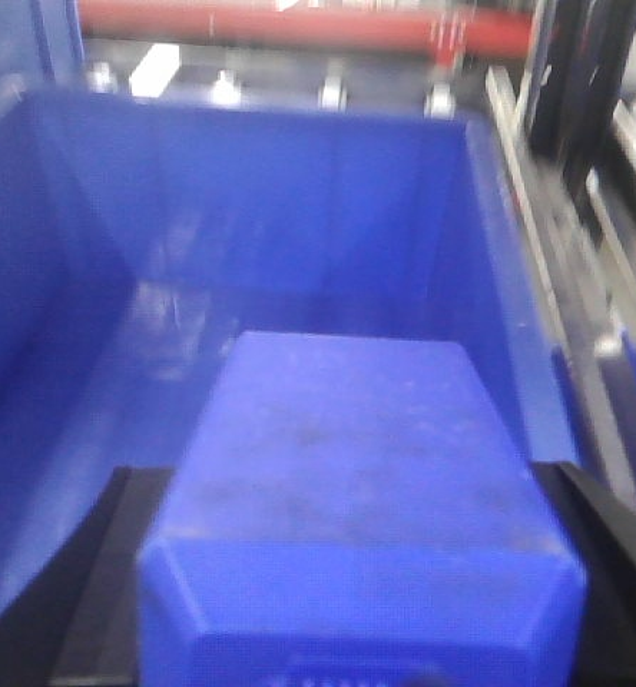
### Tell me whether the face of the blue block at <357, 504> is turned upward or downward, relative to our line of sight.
up

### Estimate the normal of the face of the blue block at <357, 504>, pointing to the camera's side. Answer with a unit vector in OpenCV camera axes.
(0.07, -0.93, -0.37)

